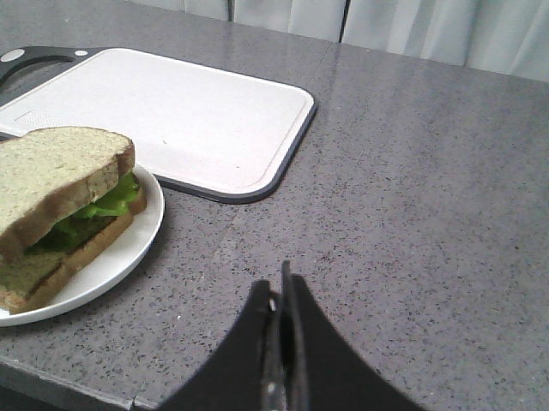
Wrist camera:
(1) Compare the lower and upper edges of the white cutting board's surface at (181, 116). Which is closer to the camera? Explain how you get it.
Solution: Normal (right, down, forward): x=0.08, y=-0.75, z=-0.65
Result: Lower.
